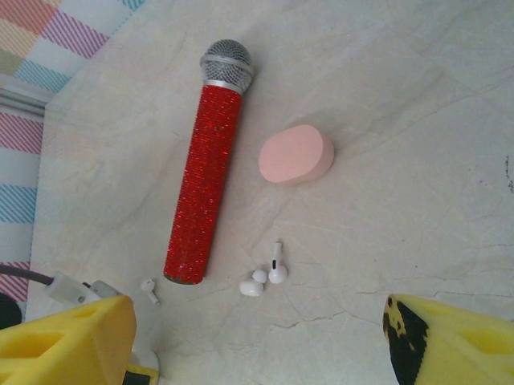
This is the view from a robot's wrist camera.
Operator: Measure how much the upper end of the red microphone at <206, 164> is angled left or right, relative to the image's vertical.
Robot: right by 11°
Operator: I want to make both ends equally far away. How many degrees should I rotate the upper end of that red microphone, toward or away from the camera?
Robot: turn it away from the camera by 1°
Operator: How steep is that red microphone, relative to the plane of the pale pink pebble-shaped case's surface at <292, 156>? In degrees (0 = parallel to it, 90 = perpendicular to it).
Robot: 4°
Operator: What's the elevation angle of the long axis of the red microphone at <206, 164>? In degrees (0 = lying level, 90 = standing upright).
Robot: 4°
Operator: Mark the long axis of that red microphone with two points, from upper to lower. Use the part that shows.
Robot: <230, 39> and <183, 283>
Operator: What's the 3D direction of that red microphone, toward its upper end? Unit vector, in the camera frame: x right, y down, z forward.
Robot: (0.20, -0.98, -0.07)
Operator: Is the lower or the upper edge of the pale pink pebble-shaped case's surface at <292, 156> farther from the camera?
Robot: upper
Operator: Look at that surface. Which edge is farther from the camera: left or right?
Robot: left
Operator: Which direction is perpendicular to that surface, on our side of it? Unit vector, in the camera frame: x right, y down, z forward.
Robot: (-0.63, -0.14, -0.77)
